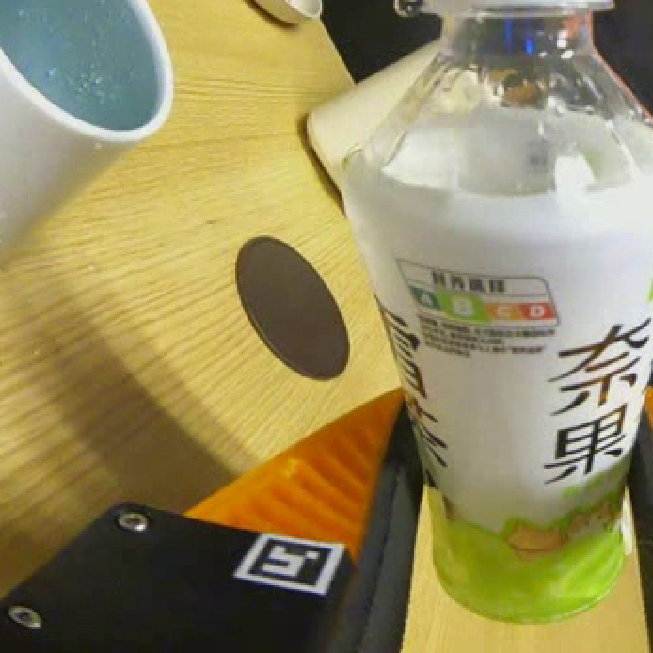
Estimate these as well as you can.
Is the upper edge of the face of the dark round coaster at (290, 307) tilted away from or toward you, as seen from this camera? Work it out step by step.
Normal (right, down, forward): [0.76, -0.39, -0.52]
Result: away from me

